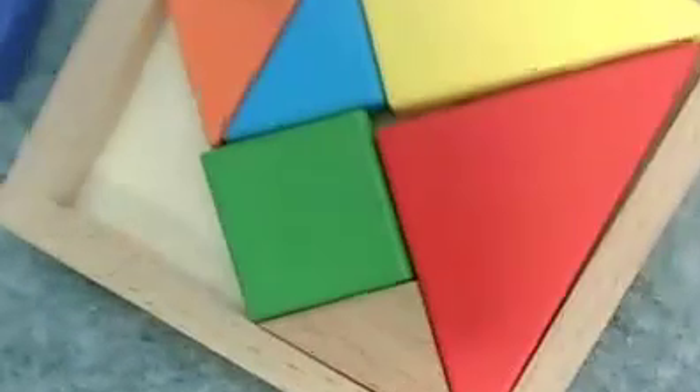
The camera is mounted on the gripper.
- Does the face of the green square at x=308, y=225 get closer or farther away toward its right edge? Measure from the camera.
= closer
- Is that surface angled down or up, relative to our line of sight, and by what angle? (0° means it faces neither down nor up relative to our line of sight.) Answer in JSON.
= {"direction": "up", "degrees": 4}
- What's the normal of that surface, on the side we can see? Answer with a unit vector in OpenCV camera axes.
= (-0.30, -0.09, -0.95)
